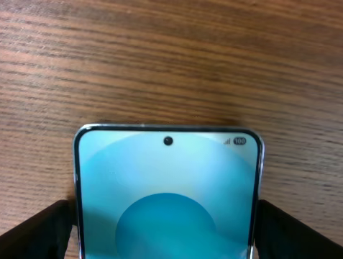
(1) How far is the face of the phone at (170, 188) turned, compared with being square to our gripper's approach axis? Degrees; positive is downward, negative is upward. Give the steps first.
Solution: Normal (right, down, forward): [0.04, 0.22, -0.97]
Fingers: [-0.03, -0.44, 0.90]
Result: -13
